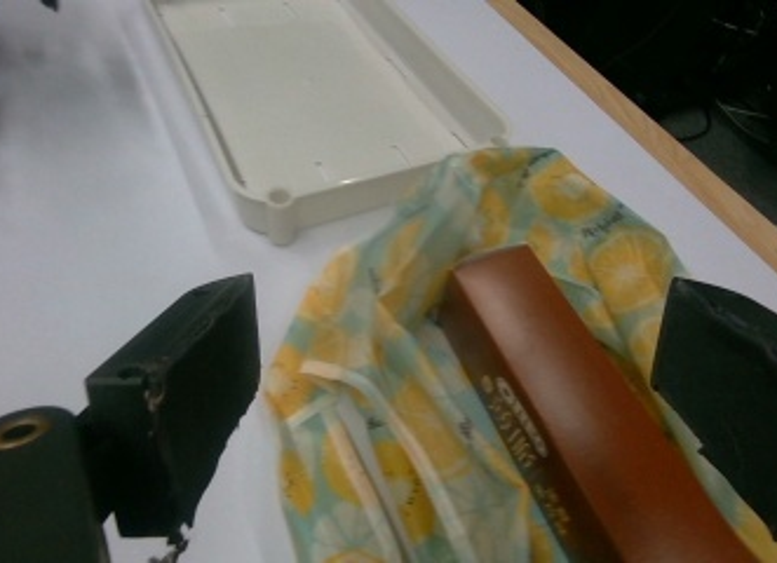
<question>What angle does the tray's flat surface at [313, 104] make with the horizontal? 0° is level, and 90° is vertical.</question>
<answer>0°</answer>
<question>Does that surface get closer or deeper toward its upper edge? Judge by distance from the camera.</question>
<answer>deeper</answer>
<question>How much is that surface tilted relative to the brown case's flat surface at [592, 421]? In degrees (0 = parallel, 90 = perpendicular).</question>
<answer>3°</answer>
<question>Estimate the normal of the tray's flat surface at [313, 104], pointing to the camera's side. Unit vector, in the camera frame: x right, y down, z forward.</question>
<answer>x=0.12, y=-0.58, z=-0.80</answer>
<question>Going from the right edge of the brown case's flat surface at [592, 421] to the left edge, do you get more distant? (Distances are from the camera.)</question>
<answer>no</answer>
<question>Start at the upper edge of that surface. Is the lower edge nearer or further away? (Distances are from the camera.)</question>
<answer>nearer</answer>
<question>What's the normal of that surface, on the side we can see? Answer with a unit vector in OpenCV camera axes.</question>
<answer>x=0.08, y=-0.58, z=-0.81</answer>
